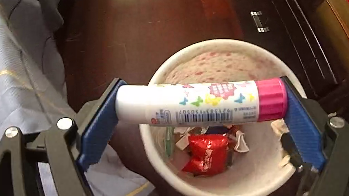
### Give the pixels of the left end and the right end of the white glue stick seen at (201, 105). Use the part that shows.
(115, 103) and (286, 98)

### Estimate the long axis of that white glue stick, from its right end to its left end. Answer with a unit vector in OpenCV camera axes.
x=-0.99, y=0.01, z=0.12

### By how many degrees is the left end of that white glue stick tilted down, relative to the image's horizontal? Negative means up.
2

